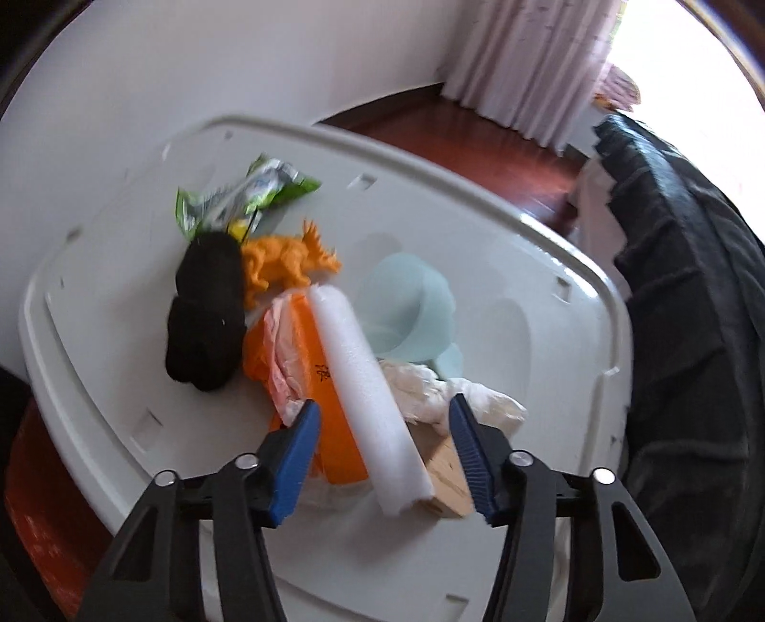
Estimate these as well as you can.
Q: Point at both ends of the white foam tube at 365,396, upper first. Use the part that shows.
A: 320,283 and 414,507
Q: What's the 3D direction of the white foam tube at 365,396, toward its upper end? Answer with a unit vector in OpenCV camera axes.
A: x=-0.39, y=-0.79, z=0.48
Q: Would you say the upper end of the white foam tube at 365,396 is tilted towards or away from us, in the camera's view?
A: away
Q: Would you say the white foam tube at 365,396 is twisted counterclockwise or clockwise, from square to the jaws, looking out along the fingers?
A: CCW
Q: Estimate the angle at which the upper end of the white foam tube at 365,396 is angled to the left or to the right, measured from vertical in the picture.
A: 23 degrees left
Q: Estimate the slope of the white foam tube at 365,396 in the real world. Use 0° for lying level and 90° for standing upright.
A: 4 degrees
